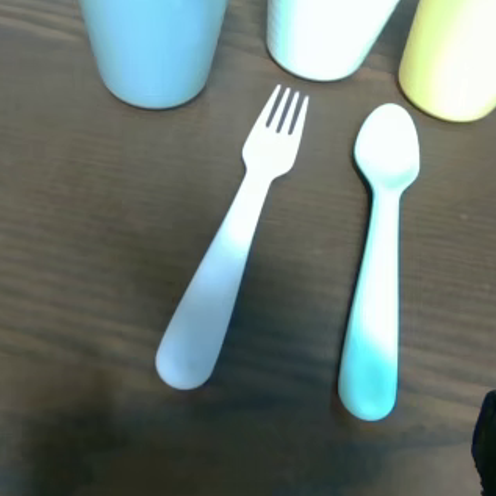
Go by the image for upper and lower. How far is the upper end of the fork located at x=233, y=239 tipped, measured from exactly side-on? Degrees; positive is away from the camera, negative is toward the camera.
36

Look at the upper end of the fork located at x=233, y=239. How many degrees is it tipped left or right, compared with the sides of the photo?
22 degrees right

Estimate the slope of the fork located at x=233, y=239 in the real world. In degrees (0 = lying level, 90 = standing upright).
0 degrees

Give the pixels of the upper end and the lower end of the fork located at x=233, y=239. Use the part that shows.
x=292, y=90 and x=174, y=387

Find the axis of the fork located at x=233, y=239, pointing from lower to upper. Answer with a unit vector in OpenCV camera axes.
x=0.30, y=-0.79, z=0.53

